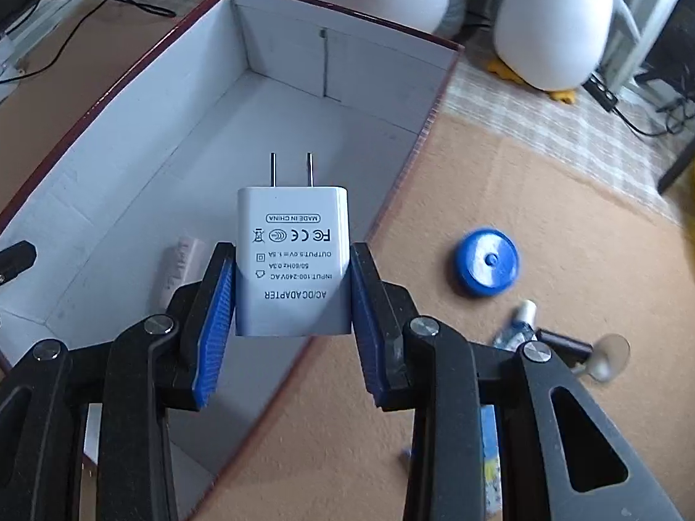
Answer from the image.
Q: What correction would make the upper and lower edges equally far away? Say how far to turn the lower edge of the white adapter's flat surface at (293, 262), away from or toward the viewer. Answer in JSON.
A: {"turn": "away", "degrees": 3}
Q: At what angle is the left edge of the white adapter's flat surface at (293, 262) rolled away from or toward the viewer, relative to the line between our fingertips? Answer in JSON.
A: {"direction": "toward", "degrees": 1}
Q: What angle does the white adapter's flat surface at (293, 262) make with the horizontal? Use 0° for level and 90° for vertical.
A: 16 deg
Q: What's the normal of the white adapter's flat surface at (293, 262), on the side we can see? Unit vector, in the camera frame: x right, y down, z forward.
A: [0.17, -0.06, -0.98]
